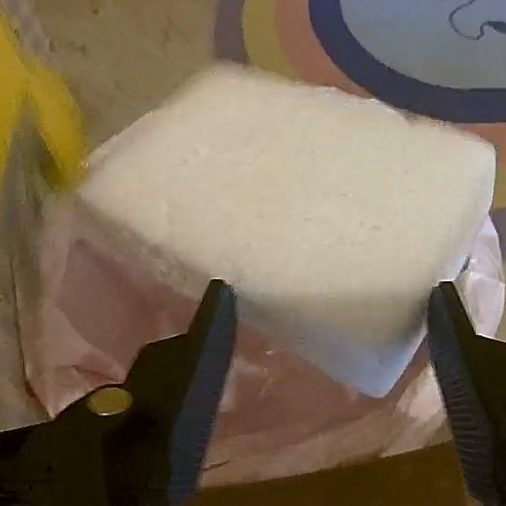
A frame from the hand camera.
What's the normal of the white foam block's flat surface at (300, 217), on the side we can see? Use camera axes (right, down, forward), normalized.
[-0.21, -0.48, -0.85]

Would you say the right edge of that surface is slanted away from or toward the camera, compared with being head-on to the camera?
Toward.

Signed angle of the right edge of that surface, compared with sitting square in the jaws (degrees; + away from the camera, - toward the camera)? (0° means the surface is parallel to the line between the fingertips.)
-5

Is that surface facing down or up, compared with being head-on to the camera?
Up.

